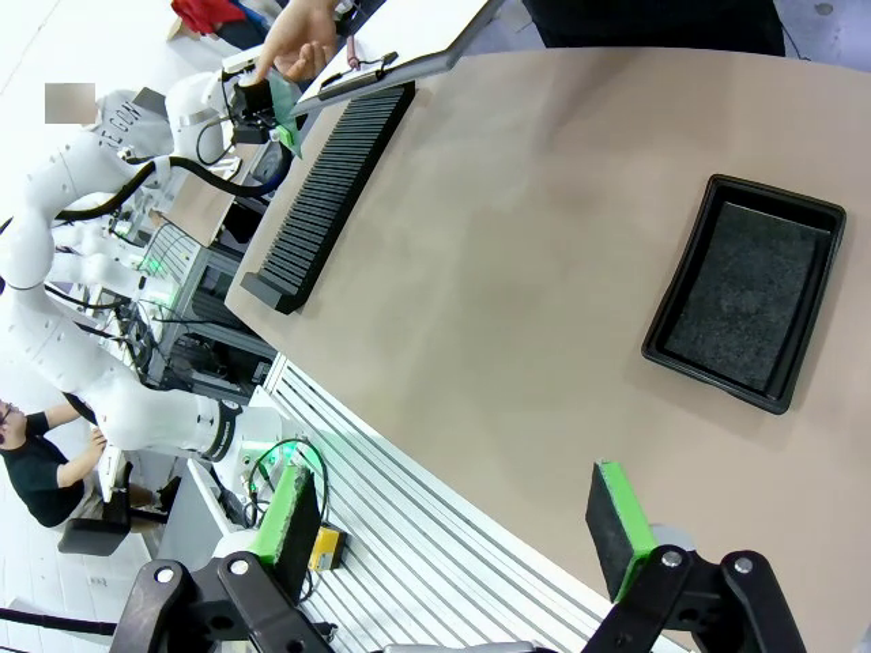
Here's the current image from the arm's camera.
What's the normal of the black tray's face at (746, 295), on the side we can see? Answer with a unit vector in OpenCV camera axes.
[-0.60, -0.32, -0.73]
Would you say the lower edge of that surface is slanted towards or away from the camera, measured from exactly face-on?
towards
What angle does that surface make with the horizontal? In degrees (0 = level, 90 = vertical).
2 degrees
